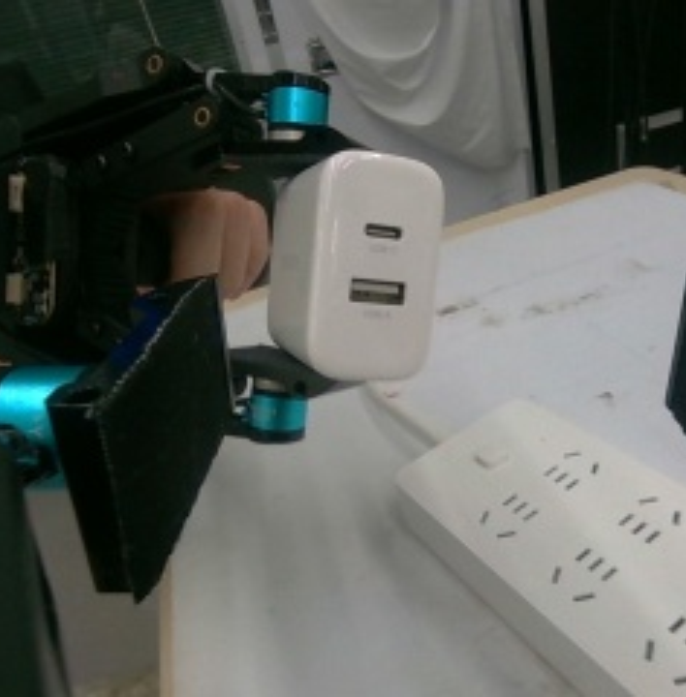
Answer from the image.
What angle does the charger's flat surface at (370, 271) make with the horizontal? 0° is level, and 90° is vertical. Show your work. Normal (right, down, forward): (0.28, 0.14, -0.95)
Up: (-0.24, -0.84, -0.48)
Result: 74 deg
